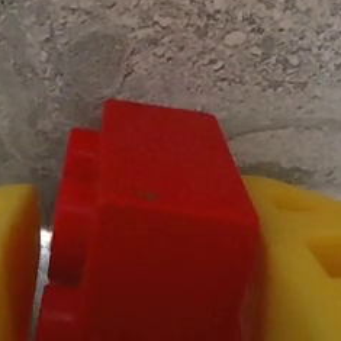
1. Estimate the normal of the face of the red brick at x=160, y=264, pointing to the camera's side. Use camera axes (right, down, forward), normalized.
(0.05, 0.44, -0.90)
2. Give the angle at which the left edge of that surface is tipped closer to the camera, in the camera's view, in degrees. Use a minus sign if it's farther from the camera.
2
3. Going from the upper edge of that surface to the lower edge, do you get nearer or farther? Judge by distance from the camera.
farther
